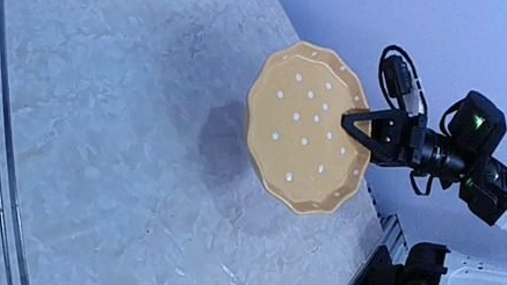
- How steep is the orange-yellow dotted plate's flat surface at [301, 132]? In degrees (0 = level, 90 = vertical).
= 22°.
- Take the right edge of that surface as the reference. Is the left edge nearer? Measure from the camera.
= Yes.
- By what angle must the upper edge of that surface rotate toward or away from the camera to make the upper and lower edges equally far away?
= Turn it 2° toward the camera.
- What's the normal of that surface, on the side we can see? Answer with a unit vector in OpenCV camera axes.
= [0.60, -0.01, -0.80]
